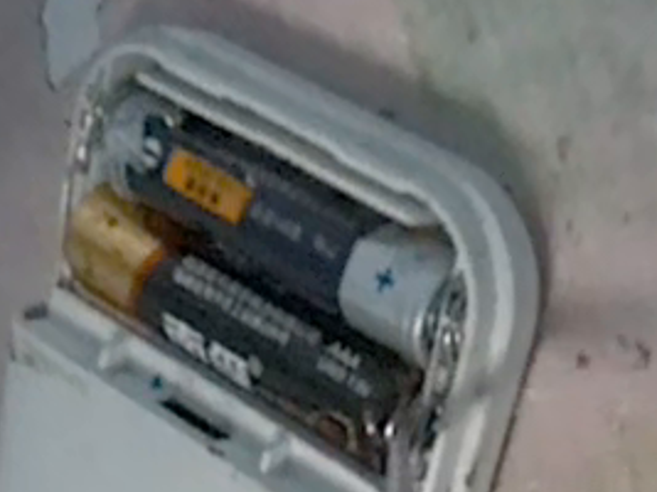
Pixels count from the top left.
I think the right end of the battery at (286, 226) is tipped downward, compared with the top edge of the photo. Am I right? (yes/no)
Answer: yes
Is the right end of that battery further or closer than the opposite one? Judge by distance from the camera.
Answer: closer
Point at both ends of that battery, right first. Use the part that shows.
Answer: (457, 323) and (108, 125)
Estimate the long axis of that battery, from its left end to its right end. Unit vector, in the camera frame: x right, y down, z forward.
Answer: (0.72, 0.37, -0.58)
